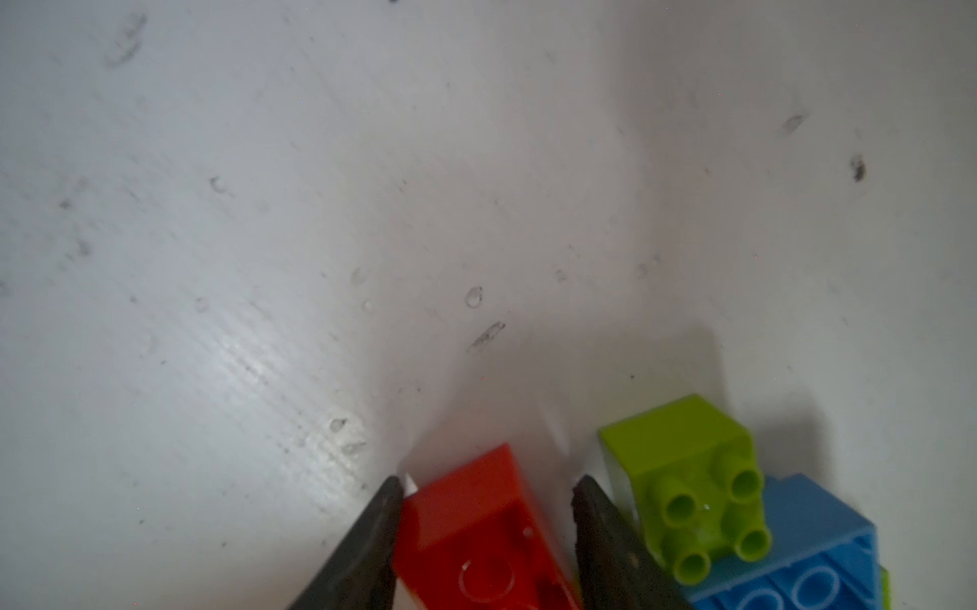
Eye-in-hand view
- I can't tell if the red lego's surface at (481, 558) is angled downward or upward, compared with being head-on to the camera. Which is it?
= down
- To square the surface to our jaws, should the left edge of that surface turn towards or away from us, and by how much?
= turn it away from us by 6°
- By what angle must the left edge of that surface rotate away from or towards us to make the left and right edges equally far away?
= turn it away from us by 8°
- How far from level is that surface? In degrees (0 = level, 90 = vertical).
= 3°
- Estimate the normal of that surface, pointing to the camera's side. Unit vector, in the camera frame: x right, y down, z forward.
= (0.12, 0.16, -0.98)
